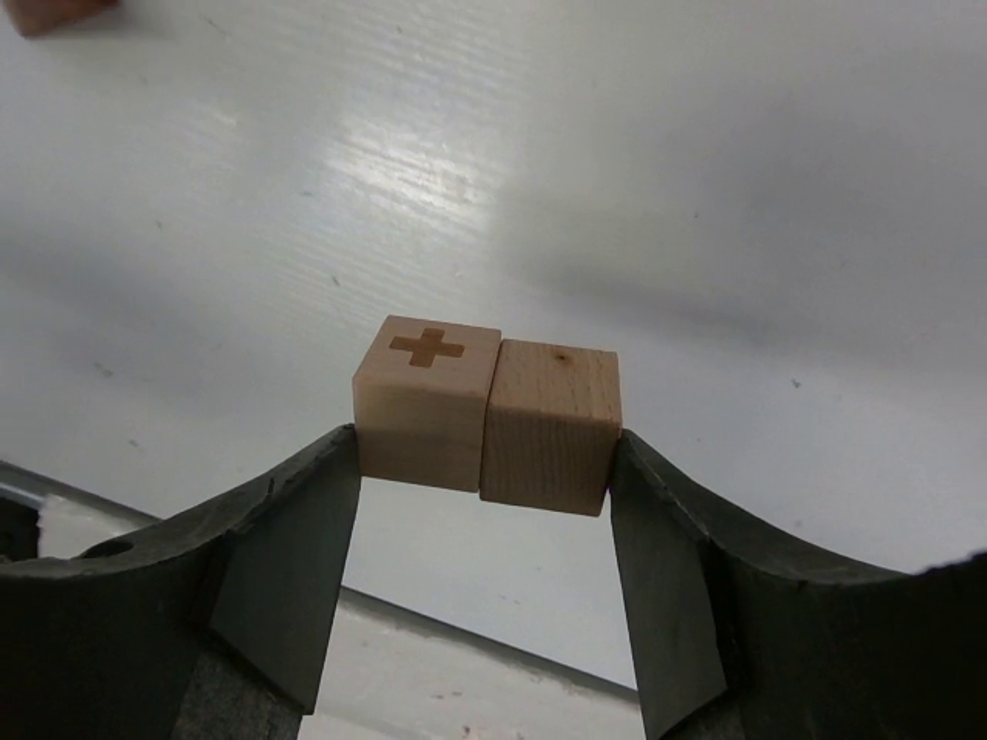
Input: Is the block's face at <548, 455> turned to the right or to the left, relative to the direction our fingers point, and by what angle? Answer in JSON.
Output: {"direction": "left", "degrees": 2}
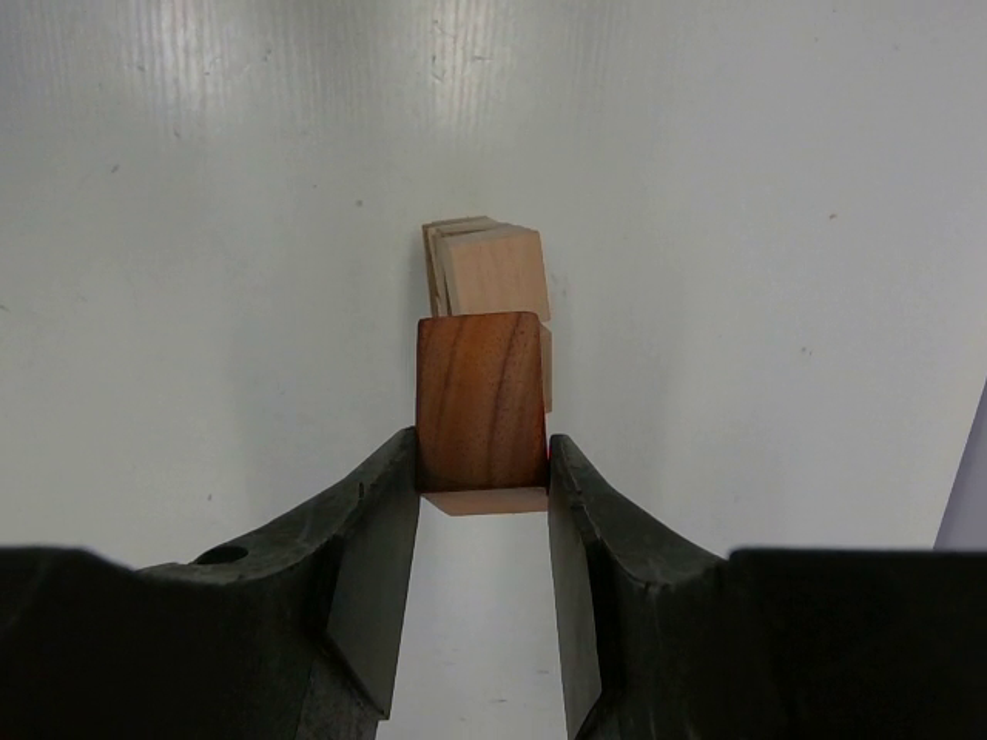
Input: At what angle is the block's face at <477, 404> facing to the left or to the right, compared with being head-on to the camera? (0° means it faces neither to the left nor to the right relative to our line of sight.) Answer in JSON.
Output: {"direction": "left", "degrees": 5}
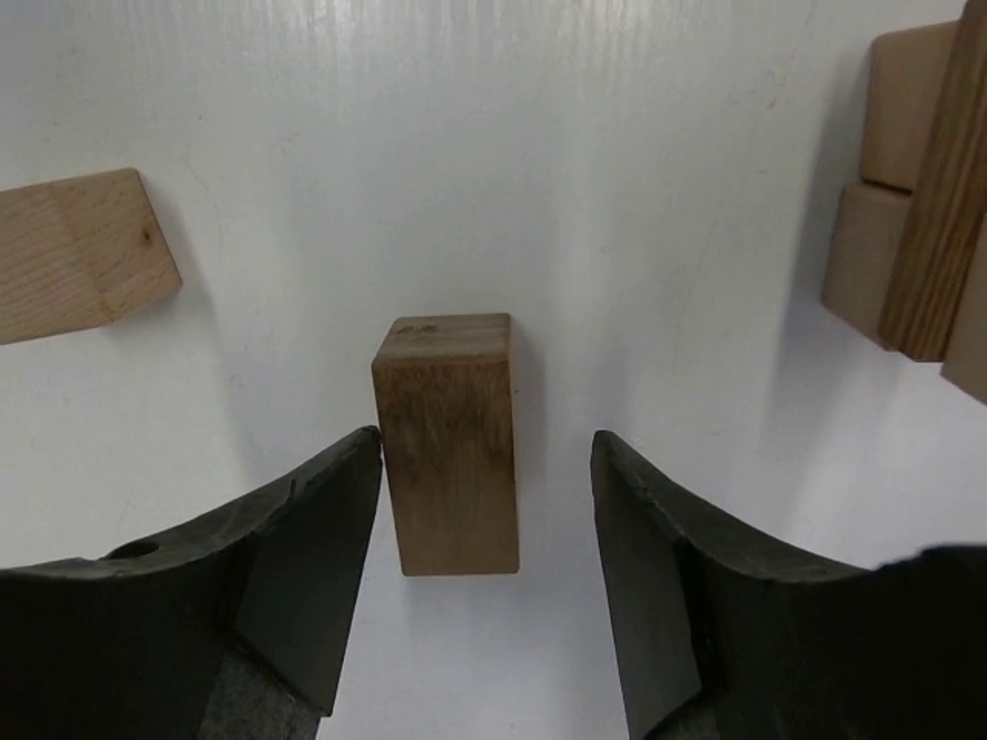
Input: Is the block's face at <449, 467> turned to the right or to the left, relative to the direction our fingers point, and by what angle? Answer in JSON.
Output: {"direction": "right", "degrees": 3}
